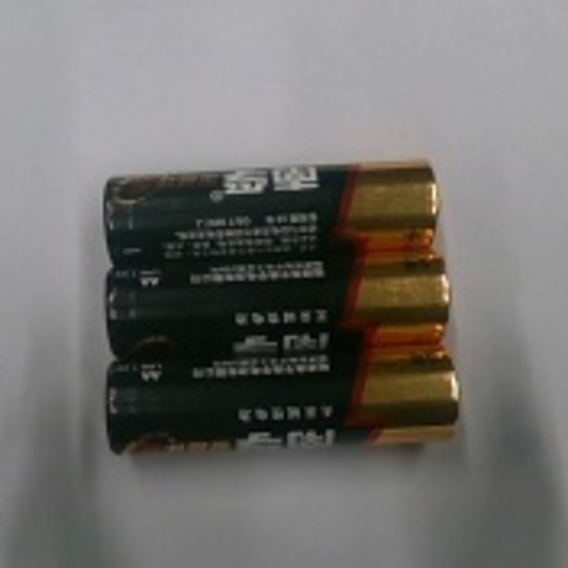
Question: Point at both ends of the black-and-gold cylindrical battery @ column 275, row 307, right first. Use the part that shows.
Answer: column 449, row 300 and column 106, row 314

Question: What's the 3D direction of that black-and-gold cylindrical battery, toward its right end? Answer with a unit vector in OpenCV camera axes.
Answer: (1.00, -0.04, 0.03)

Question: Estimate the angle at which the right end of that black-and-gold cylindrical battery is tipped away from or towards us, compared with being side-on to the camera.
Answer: away by 1°

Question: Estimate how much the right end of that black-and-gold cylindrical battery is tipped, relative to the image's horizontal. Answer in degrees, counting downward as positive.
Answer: -2

